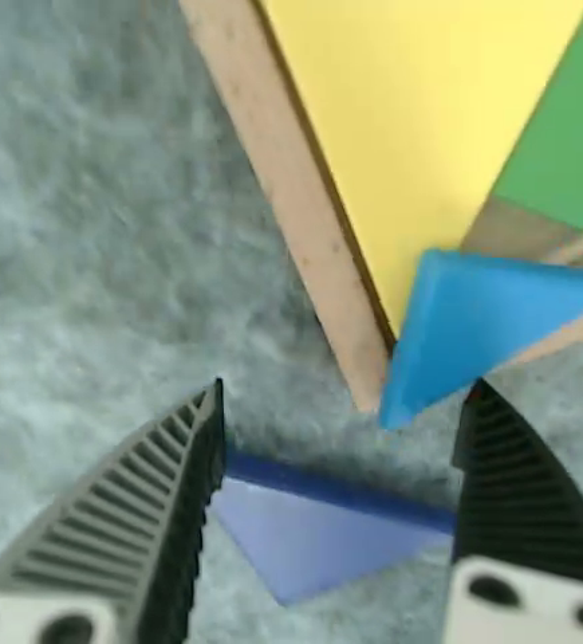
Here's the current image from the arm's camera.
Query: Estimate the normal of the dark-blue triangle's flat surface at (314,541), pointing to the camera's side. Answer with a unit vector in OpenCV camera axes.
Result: x=0.02, y=0.42, z=-0.91
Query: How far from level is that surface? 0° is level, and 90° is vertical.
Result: 3°
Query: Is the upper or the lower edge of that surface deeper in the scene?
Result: the lower edge
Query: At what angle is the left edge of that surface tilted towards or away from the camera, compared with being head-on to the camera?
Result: 4° towards the camera
